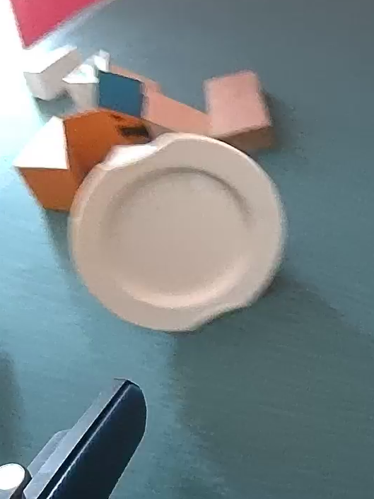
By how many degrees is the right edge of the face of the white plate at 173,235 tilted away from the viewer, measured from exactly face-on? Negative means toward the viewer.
-3
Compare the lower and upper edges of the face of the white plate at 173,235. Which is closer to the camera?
Upper
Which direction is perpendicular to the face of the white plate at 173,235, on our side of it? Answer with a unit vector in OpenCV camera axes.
x=-0.01, y=0.33, z=-0.94
